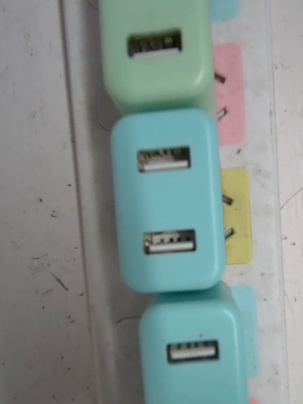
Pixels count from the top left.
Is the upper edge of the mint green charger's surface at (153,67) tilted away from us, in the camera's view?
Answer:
yes
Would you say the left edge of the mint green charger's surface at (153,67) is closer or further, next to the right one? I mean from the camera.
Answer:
further
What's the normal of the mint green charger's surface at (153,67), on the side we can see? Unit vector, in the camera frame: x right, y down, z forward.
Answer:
[-0.21, -0.11, -0.97]
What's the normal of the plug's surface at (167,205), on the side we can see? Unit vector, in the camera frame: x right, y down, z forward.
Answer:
[-0.21, -0.13, -0.97]
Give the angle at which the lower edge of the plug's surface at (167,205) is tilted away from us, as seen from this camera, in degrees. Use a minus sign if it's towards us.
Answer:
-7
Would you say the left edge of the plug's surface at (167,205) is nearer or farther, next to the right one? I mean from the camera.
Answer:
farther
